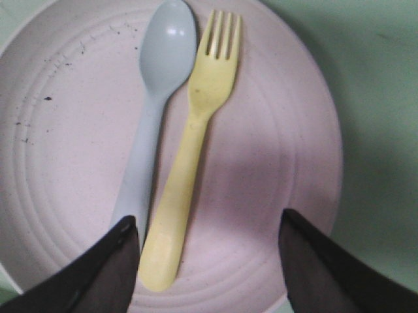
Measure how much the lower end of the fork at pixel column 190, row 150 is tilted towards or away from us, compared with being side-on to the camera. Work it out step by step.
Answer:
Ends: lower column 149, row 290; upper column 230, row 13
Axis, upper to lower (right, down, forward): [-0.28, 0.96, 0.05]
Result: 3° away from us
